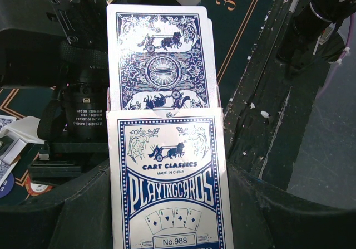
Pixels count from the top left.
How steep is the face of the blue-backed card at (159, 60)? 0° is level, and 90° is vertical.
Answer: 3°
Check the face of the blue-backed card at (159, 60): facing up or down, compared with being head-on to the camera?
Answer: Up
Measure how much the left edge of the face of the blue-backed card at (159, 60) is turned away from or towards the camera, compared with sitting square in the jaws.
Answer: 7° towards
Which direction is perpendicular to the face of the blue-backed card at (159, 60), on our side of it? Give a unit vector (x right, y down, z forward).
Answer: [0.14, -0.22, -0.97]
